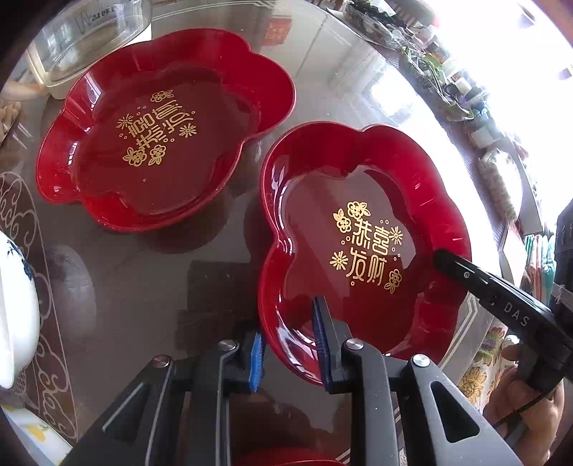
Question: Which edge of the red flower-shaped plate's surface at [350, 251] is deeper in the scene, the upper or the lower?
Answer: The upper edge.

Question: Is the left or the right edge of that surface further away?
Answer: The right edge.

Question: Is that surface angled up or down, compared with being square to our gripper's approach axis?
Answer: Up.

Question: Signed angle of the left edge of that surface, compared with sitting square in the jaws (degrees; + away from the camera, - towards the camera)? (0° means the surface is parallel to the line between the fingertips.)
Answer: -15

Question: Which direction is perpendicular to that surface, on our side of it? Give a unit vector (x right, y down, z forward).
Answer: [0.25, -0.22, -0.94]

